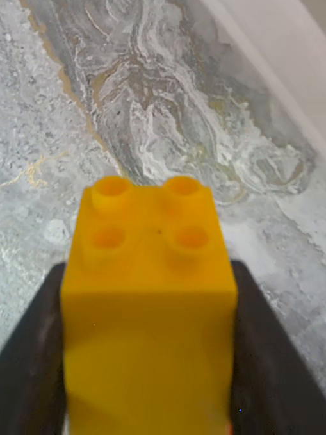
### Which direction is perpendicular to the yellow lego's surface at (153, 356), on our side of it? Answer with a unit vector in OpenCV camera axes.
[0.02, 0.56, -0.83]

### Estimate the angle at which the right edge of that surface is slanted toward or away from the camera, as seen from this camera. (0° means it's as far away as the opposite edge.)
0°

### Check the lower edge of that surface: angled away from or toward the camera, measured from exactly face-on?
away

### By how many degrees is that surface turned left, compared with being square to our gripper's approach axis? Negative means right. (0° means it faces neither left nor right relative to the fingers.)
1

